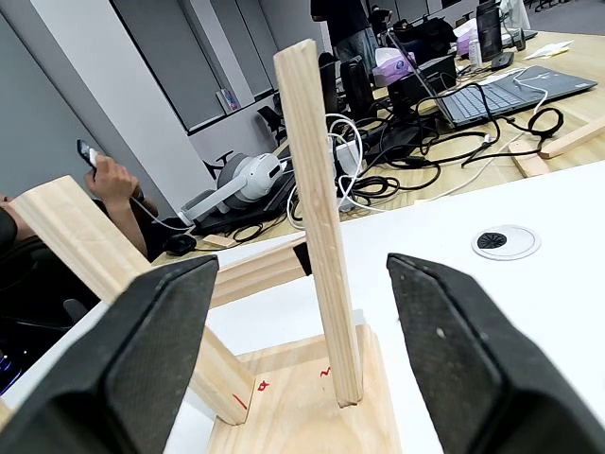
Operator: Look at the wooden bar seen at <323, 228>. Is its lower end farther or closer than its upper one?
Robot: farther
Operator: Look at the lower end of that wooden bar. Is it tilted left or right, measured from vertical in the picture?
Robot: right
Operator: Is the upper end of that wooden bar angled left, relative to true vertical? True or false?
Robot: false
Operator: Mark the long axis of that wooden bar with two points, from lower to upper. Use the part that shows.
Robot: <352, 405> and <293, 43>
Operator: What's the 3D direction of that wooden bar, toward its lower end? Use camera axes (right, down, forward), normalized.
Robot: x=0.18, y=0.95, z=0.27
